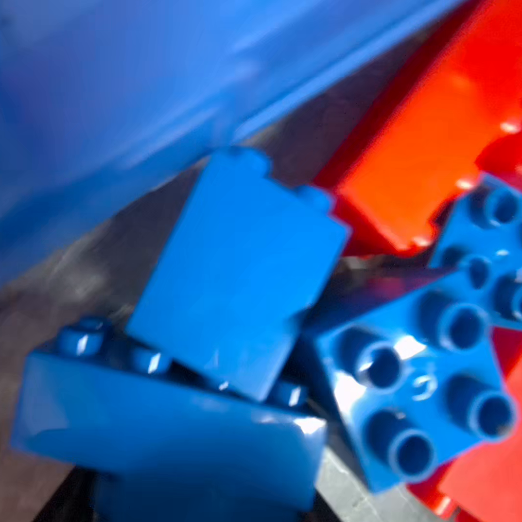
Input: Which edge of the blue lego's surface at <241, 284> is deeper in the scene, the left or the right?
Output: Right.
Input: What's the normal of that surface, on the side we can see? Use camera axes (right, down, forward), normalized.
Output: (0.27, -0.03, -0.96)
